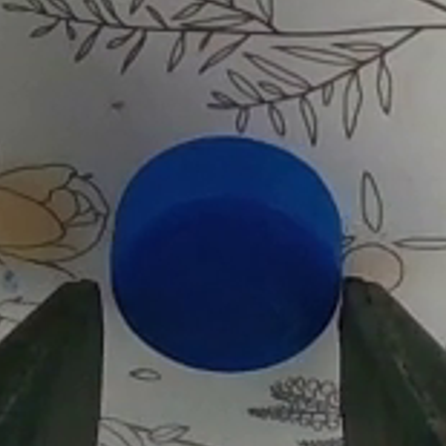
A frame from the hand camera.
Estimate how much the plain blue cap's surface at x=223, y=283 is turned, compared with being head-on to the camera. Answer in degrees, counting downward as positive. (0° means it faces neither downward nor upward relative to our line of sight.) 36
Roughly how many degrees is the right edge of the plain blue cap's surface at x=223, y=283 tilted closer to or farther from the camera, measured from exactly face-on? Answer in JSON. {"direction": "none", "degrees": 0}
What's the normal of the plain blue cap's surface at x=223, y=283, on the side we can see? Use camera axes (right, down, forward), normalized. (0.00, 0.55, -0.84)
